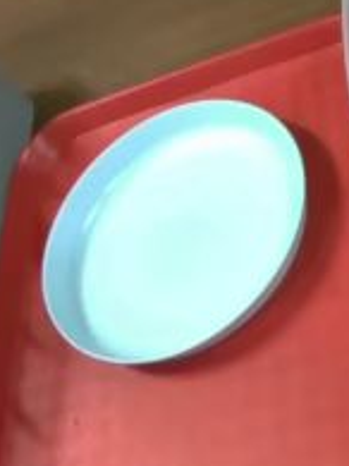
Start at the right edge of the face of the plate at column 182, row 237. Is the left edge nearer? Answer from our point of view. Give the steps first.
Normal (right, down, forward): x=-0.55, y=-0.48, z=-0.68
Result: No.
